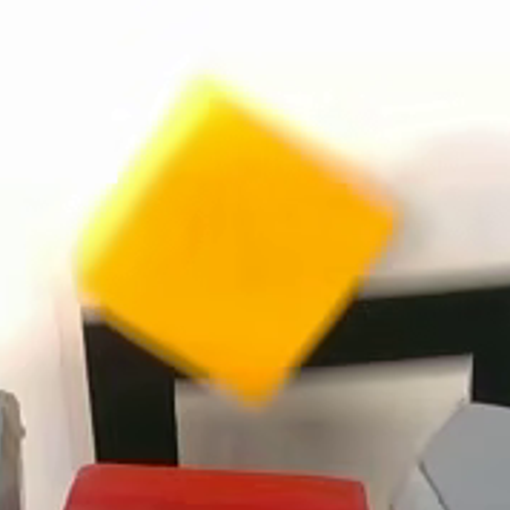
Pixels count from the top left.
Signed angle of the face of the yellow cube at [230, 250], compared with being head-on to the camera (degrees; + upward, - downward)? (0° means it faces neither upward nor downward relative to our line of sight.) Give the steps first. Normal (right, down, forward): x=0.13, y=0.18, z=-0.97
Result: -10
